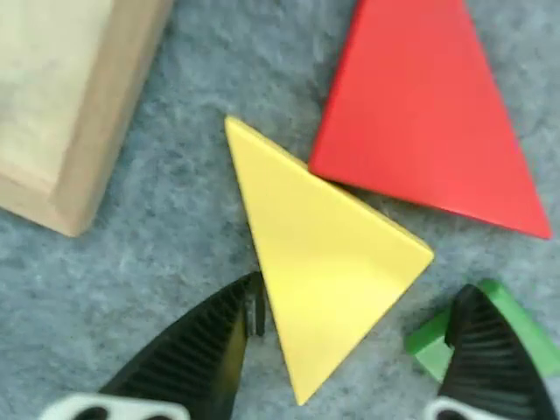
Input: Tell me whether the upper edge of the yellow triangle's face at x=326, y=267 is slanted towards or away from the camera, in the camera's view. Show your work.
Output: Normal (right, down, forward): x=-0.08, y=0.31, z=-0.95
Result: Towards
